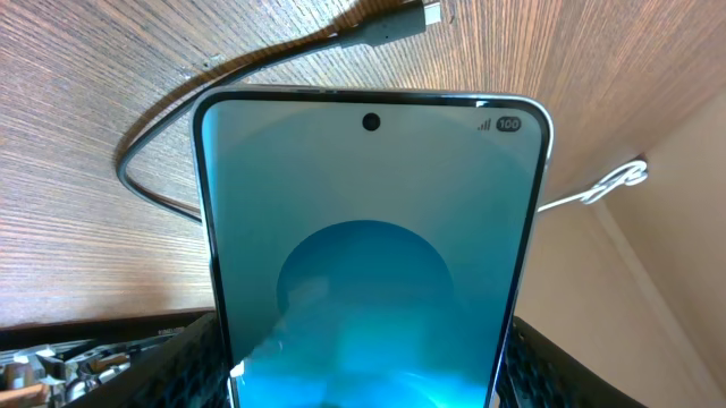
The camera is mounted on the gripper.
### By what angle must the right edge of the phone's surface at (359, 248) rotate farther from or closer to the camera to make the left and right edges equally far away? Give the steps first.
Normal (right, down, forward): x=-0.04, y=0.37, z=-0.93
Result: Turn it 3° farther from the camera

